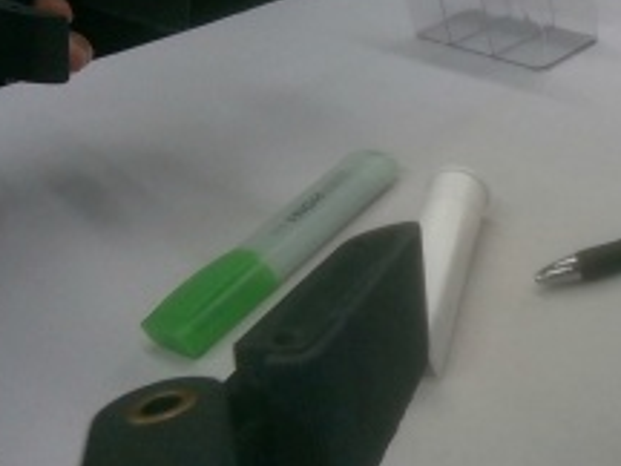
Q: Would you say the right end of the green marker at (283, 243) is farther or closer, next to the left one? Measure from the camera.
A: farther
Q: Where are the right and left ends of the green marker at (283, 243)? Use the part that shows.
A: (386, 153) and (164, 347)
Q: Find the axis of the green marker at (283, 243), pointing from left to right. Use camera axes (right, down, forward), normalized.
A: x=0.63, y=-0.61, z=0.47
